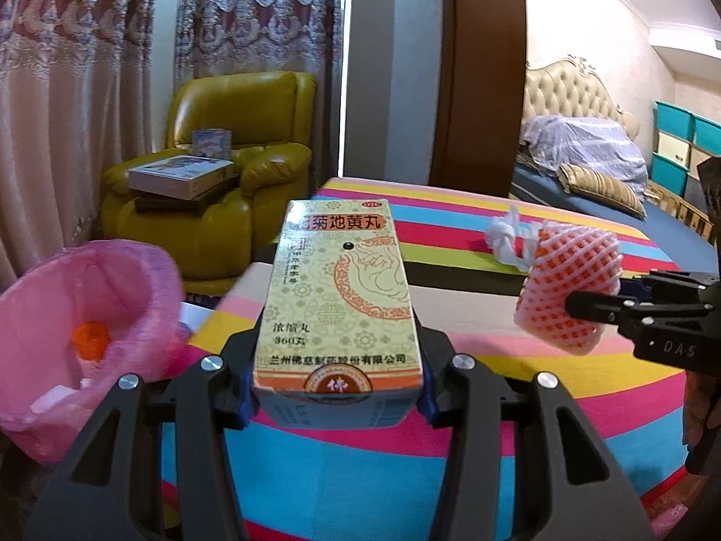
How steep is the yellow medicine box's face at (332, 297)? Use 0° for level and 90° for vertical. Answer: 13 deg
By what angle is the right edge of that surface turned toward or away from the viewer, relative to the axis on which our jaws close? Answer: 1 deg toward
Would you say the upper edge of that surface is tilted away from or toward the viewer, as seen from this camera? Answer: Away
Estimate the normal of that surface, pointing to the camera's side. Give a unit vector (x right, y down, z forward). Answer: [0.05, -0.68, -0.73]
